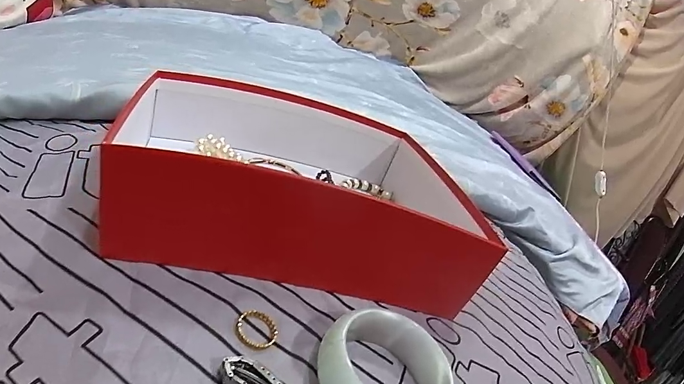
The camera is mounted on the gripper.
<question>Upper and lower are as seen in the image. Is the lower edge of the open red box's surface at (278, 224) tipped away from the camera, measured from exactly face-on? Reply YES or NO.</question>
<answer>YES</answer>
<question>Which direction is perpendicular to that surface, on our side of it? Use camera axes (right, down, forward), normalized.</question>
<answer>[0.21, 0.51, -0.84]</answer>
